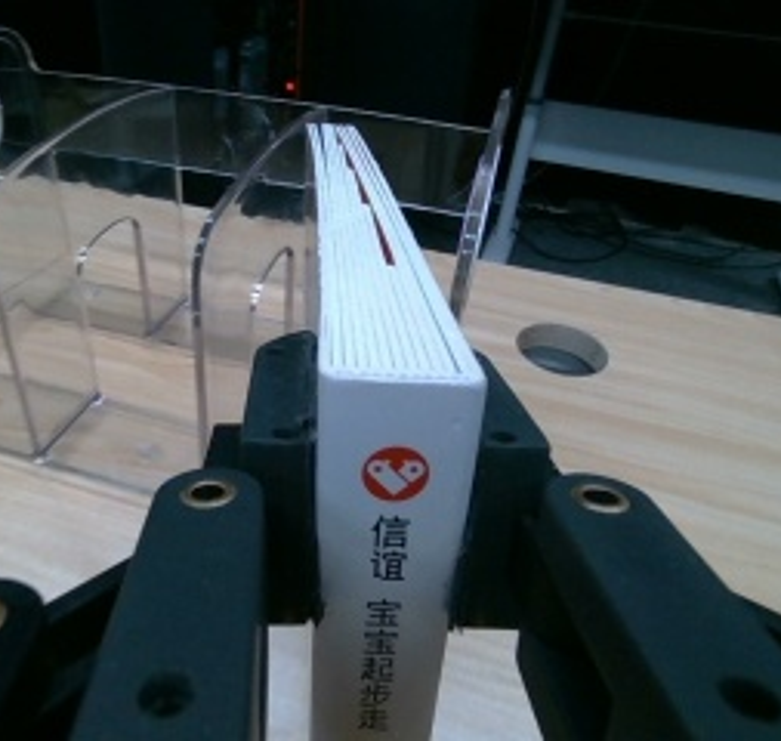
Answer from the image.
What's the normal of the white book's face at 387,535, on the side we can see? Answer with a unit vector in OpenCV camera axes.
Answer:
(0.11, 0.44, -0.89)
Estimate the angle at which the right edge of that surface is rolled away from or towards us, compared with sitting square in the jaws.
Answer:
0 degrees
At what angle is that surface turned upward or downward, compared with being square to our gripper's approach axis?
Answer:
8 degrees down
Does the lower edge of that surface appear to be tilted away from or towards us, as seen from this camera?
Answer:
away
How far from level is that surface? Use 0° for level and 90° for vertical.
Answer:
77 degrees
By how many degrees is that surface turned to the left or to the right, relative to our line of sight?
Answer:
8 degrees right
